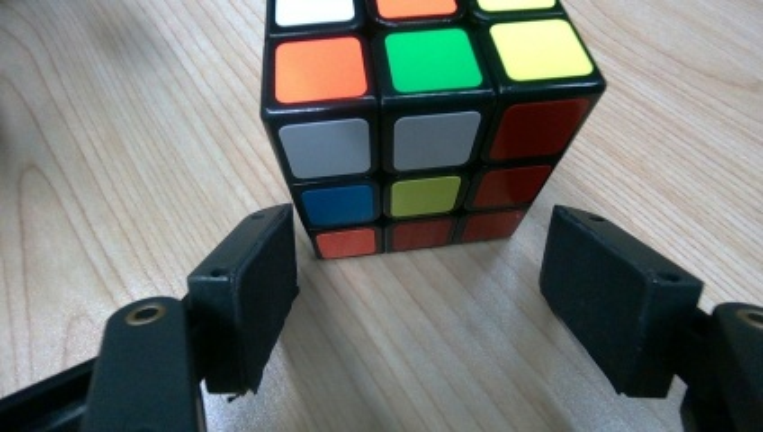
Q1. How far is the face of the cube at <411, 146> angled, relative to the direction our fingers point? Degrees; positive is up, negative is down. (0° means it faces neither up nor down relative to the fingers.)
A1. -42

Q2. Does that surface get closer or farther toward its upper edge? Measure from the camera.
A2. closer

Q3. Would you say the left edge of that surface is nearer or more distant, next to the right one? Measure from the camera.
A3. nearer

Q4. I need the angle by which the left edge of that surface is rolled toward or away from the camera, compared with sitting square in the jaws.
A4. toward the camera by 6°

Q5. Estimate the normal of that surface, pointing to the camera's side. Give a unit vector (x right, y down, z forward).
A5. x=0.11, y=0.86, z=-0.49

